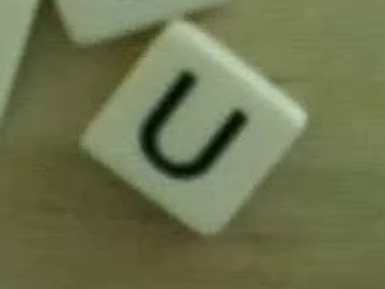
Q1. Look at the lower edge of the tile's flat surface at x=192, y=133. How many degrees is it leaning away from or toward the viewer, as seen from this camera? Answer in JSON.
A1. {"direction": "away", "degrees": 14}

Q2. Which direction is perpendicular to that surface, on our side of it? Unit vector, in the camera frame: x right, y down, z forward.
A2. (-0.14, 0.25, -0.96)

